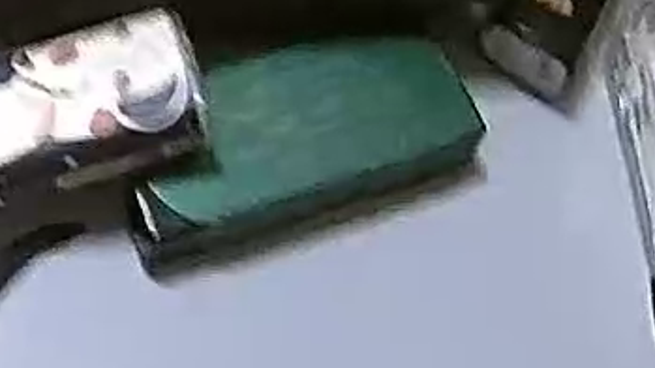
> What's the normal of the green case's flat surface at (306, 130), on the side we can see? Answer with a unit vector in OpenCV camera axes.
(0.27, -0.41, -0.87)
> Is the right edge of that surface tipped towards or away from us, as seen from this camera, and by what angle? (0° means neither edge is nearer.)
16 degrees away from us
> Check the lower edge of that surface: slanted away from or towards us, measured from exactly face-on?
towards us
